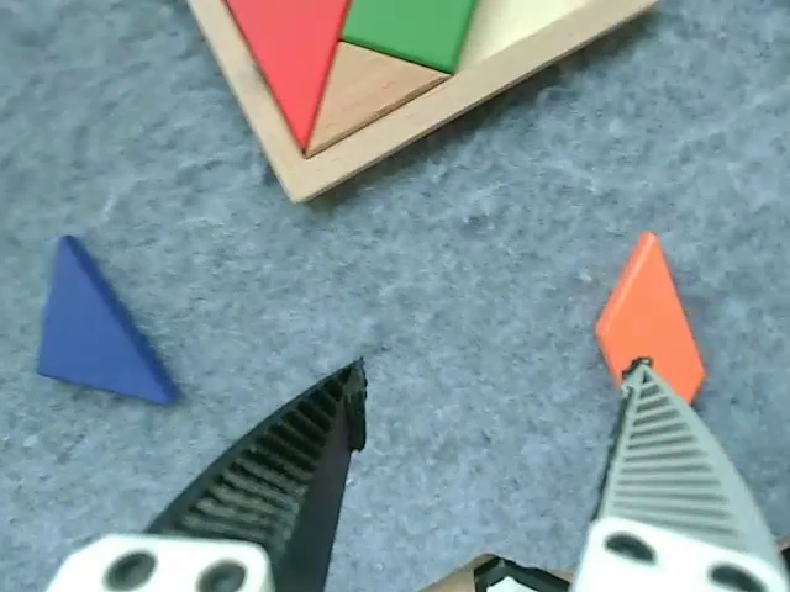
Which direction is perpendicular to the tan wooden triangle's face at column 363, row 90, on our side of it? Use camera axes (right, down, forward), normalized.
(-0.06, 0.12, -0.99)

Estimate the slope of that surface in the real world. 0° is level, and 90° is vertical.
1 deg

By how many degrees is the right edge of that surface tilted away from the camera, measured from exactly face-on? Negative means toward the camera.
-7

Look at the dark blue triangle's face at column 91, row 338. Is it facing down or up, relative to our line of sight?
down

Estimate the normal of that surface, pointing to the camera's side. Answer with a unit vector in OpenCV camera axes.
(0.00, 0.12, -0.99)

